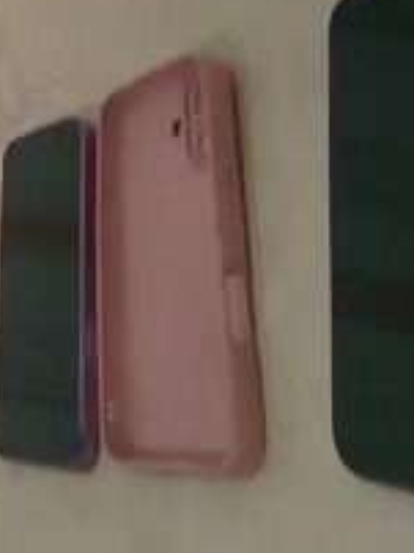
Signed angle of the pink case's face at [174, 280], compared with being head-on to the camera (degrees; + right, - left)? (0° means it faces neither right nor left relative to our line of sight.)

-55

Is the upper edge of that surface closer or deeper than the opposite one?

Deeper

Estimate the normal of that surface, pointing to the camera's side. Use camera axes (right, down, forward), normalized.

(-0.80, -0.15, -0.59)

